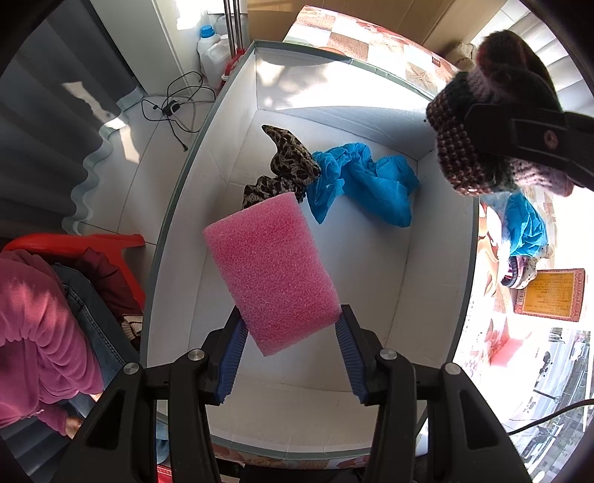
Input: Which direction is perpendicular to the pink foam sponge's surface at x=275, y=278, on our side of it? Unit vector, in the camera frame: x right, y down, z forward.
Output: [0.17, -0.03, -0.99]
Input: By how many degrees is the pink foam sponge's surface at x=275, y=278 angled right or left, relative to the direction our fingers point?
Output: 8° right.
